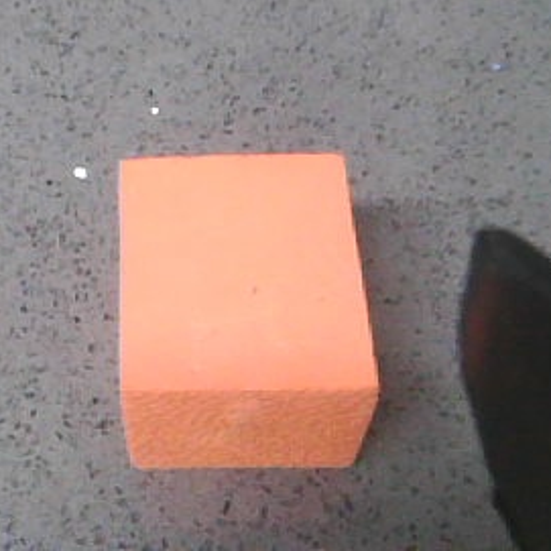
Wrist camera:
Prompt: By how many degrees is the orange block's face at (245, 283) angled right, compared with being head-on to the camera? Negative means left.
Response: 2

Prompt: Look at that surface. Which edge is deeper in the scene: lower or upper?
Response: the upper edge

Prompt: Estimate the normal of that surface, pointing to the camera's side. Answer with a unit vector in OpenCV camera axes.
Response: (0.06, -0.43, -0.90)

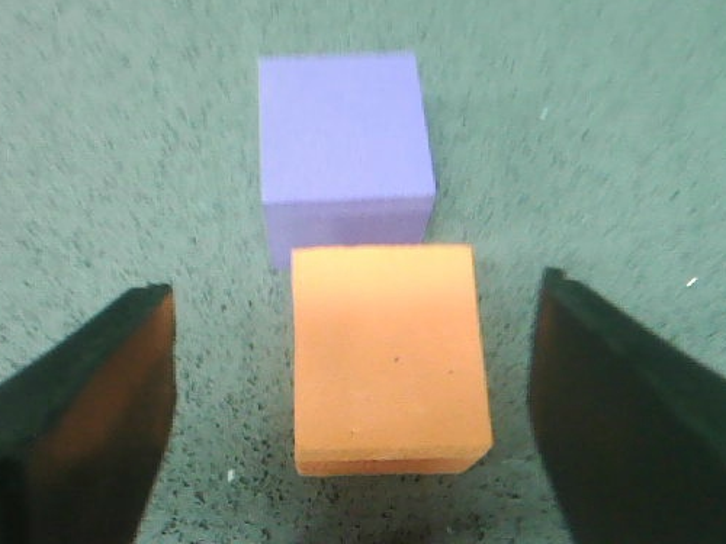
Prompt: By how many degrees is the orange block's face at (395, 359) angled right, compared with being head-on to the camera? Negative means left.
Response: 5

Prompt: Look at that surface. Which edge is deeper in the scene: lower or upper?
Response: the upper edge

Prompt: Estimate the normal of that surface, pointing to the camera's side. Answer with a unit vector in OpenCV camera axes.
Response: (0.05, -0.36, -0.93)

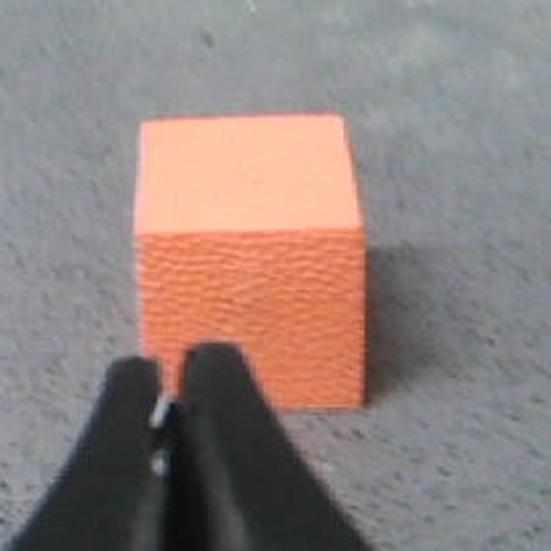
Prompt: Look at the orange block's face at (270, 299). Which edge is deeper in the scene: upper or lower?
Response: the lower edge

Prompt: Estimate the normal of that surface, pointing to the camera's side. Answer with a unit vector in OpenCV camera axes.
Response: (0.00, 0.63, -0.78)

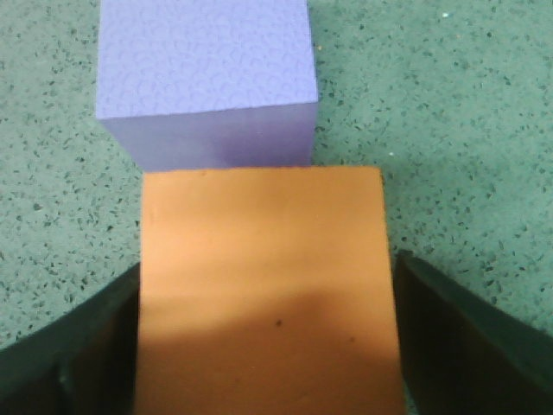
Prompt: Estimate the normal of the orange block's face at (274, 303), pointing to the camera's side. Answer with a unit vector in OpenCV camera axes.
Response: (0.04, -0.24, -0.97)

